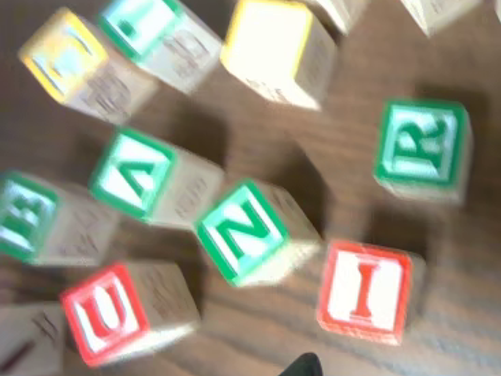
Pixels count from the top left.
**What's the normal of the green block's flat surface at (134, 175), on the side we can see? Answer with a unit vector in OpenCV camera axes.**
[-0.50, -0.18, -0.84]

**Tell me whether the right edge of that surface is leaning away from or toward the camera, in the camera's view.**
Toward the camera.

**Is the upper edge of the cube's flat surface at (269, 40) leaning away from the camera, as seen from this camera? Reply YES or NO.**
YES

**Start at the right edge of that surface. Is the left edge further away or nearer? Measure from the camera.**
Further away.

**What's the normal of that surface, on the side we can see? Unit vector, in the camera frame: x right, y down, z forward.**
[-0.52, -0.15, -0.84]

